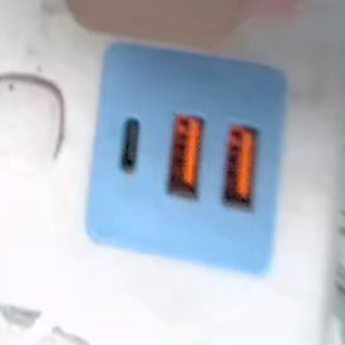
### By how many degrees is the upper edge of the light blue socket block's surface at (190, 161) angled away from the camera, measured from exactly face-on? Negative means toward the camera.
-12

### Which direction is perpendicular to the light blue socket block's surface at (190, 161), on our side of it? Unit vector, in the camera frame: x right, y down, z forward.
(-0.01, 0.22, -0.98)

